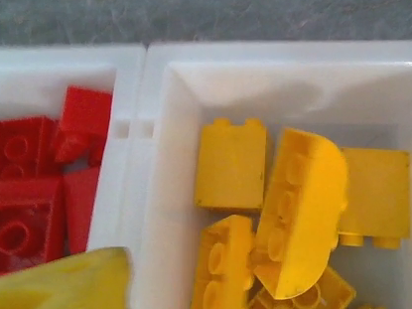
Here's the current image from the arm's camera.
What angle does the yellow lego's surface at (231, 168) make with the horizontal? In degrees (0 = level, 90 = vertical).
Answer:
0°
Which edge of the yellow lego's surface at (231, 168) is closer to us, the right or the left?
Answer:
right
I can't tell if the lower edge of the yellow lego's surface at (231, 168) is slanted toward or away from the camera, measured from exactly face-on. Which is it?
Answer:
toward
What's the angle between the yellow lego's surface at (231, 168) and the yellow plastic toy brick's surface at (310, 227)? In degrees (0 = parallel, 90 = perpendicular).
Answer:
50°
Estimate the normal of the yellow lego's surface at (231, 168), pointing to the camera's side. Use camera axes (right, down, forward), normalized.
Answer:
(-0.28, -0.22, -0.94)
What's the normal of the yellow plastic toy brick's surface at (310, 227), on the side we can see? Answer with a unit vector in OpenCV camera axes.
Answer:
(0.46, 0.18, -0.87)
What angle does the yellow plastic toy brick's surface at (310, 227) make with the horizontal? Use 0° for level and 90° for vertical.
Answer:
50°
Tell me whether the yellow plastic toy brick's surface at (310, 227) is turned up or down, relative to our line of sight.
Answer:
down
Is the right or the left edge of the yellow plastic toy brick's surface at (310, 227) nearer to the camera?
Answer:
left
